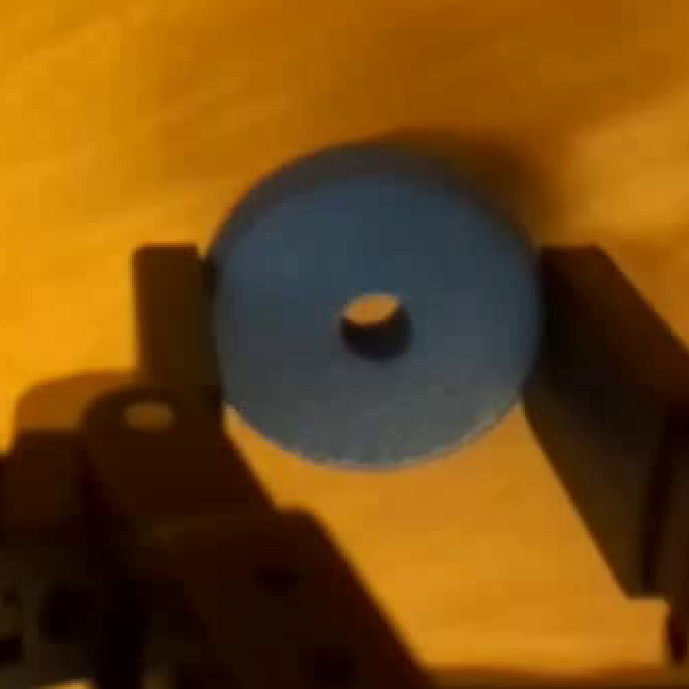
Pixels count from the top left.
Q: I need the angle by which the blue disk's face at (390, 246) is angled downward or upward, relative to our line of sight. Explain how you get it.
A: Normal (right, down, forward): [0.06, 0.30, -0.95]
Result: 14° down
